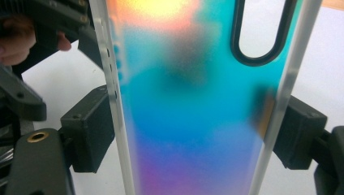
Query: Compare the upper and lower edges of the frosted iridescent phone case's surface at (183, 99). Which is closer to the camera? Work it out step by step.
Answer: Normal (right, down, forward): (-0.03, 0.42, -0.91)
Result: The upper edge.
